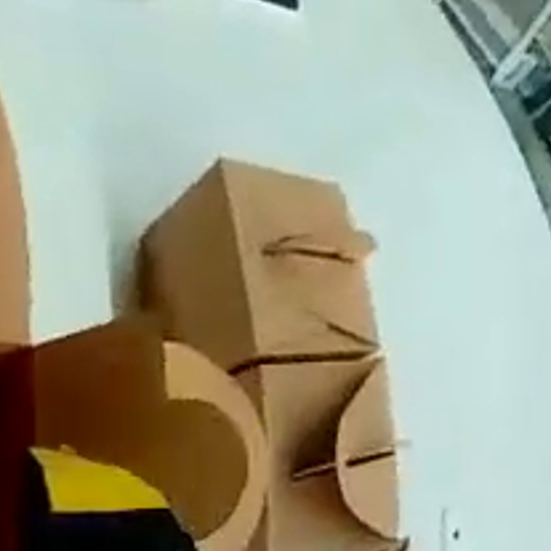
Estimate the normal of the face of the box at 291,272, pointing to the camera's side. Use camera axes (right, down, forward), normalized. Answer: (0.61, -0.40, -0.68)
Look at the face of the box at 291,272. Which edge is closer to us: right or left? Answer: the left edge
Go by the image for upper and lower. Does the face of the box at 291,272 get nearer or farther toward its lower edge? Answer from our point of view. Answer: nearer
